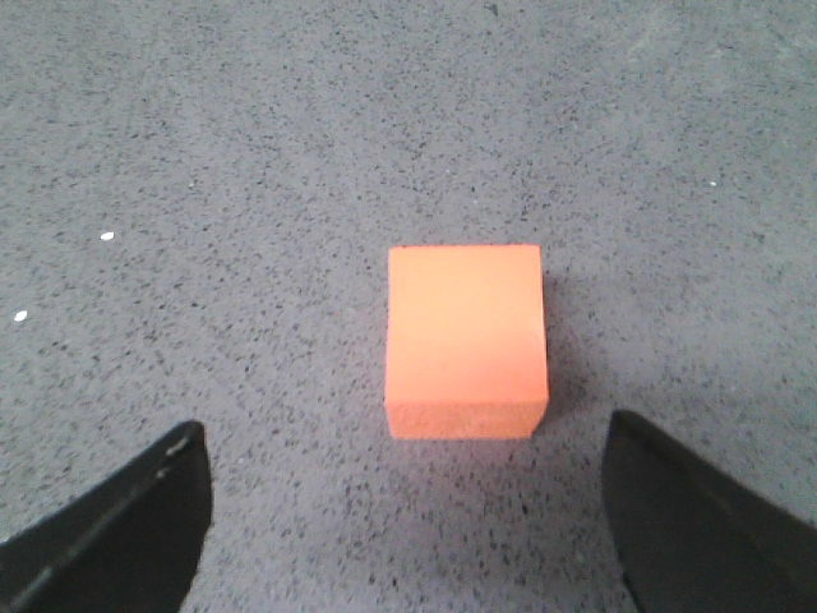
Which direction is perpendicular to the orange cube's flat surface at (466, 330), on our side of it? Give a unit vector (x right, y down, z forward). [-0.04, -0.40, -0.91]
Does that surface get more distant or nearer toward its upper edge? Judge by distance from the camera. More distant.
